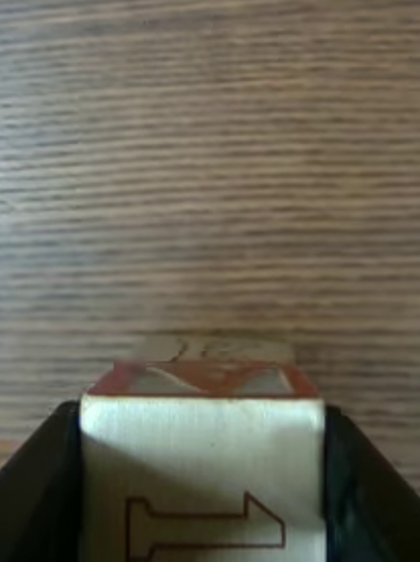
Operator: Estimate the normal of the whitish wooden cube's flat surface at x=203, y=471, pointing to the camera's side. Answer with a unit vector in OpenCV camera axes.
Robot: [0.00, 0.10, -1.00]
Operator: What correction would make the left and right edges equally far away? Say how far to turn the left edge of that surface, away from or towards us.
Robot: 0 deg.
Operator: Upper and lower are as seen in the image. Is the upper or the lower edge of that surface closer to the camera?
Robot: Upper.
